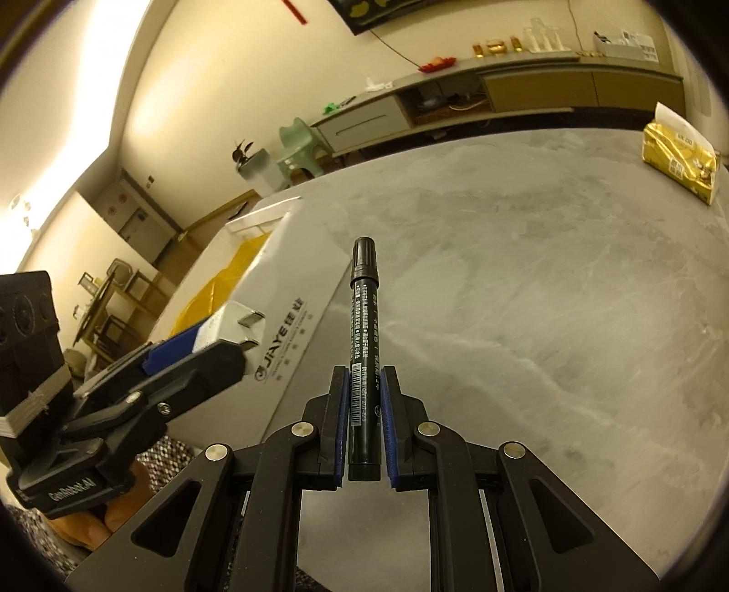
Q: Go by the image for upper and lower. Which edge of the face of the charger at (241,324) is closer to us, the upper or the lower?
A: lower
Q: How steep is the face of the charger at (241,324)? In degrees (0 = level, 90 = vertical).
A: 54 deg
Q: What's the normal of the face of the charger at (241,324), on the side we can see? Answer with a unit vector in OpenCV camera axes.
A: (0.42, -0.54, -0.73)
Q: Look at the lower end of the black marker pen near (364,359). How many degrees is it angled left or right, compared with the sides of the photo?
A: 0 deg
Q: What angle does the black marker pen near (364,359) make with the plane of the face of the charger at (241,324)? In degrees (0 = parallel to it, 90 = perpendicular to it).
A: 0 deg
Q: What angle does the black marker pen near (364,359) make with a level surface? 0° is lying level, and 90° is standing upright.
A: 4 deg
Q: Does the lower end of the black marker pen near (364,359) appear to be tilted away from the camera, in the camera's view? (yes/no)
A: no
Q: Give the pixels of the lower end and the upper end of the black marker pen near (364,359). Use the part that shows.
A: (363,481) and (365,237)
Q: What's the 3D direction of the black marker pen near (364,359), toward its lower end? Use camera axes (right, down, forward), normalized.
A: (-0.01, 0.80, -0.59)
